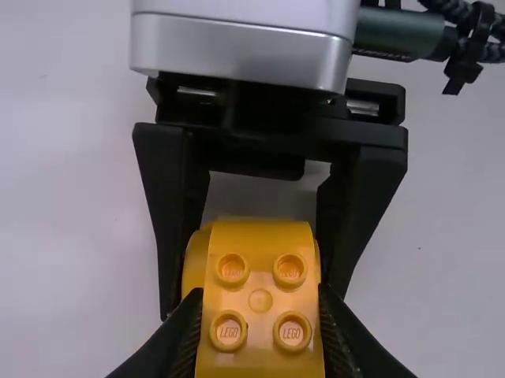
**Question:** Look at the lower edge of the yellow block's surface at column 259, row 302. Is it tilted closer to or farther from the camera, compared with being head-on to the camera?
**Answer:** closer

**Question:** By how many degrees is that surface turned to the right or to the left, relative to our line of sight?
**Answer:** 0 deg

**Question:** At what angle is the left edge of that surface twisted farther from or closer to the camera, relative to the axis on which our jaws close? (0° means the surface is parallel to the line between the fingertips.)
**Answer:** closer by 1 deg

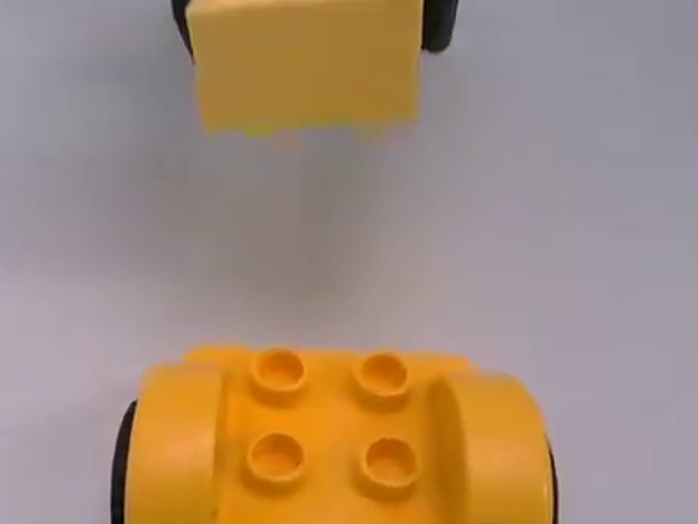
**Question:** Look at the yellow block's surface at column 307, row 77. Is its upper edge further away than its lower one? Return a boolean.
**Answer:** false

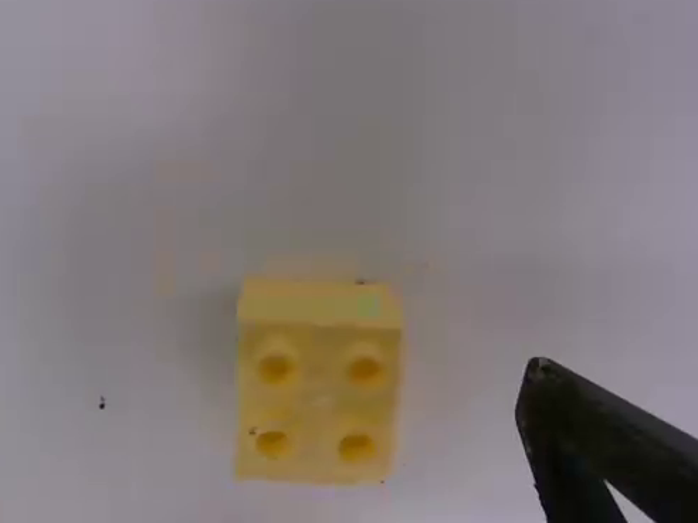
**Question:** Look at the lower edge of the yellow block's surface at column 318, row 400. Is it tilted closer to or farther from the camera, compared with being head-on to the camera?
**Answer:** farther

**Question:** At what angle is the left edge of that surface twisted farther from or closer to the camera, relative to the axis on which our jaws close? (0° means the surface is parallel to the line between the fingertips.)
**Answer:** farther by 2 deg

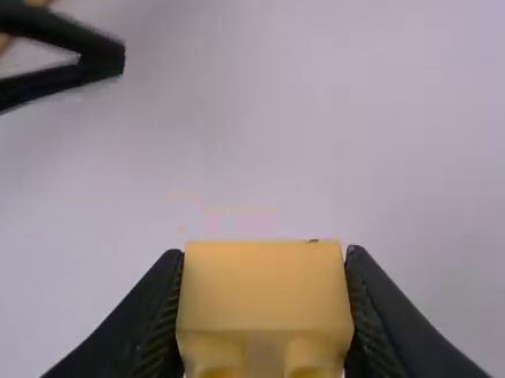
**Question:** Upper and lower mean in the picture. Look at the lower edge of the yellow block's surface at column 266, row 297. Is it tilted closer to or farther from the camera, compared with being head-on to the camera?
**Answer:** closer

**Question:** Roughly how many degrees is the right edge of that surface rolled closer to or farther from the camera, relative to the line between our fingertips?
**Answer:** 0 deg

